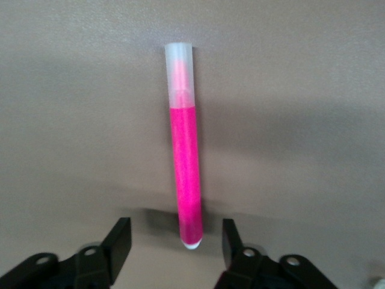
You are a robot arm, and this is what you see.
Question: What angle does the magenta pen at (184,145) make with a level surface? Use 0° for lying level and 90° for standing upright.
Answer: 1 degree

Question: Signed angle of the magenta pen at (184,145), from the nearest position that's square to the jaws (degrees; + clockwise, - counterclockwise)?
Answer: -3

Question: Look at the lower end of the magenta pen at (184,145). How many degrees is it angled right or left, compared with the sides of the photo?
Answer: right by 4 degrees

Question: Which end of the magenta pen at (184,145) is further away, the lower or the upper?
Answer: the lower end

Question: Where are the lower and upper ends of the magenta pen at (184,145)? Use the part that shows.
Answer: (192,249) and (177,42)

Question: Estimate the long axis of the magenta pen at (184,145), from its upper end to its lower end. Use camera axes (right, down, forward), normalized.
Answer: (0.06, 0.97, 0.24)

